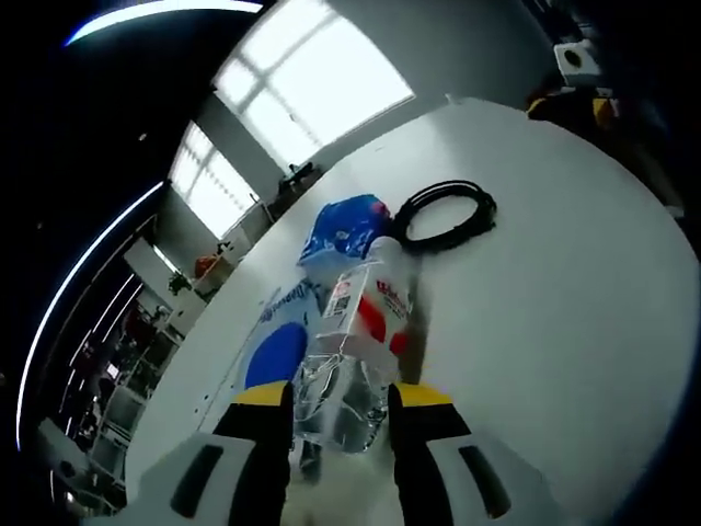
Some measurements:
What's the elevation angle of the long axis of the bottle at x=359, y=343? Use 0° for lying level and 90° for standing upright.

1 degree

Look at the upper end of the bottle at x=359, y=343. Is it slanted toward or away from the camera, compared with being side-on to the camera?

away

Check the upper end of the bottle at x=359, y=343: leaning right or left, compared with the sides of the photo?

right

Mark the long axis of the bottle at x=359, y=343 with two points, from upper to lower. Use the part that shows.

x=390, y=238 and x=324, y=446

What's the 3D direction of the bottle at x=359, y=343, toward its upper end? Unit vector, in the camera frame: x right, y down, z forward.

[0.29, -0.69, 0.67]

